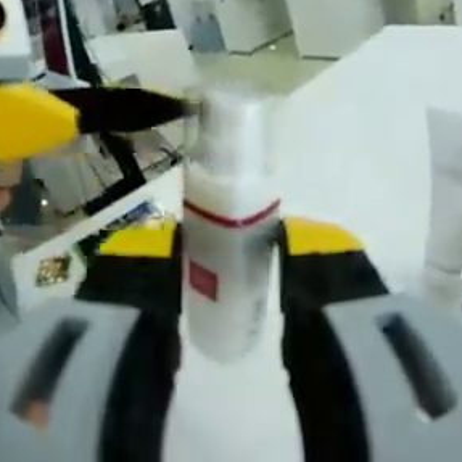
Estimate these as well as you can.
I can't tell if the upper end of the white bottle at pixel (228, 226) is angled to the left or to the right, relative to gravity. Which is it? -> Right.
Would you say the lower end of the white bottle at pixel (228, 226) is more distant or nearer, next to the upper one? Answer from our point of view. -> More distant.
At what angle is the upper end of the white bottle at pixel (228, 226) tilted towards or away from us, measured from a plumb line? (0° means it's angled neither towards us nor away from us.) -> Away by 7°.
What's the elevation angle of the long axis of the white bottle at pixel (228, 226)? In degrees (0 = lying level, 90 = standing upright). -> 66°.
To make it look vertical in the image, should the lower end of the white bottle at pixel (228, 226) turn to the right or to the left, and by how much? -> Turn it right by 4°.
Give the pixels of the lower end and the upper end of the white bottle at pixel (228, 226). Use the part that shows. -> (218, 361) and (237, 89)
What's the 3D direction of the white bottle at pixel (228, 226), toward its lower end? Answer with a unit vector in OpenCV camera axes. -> x=-0.06, y=0.85, z=0.52
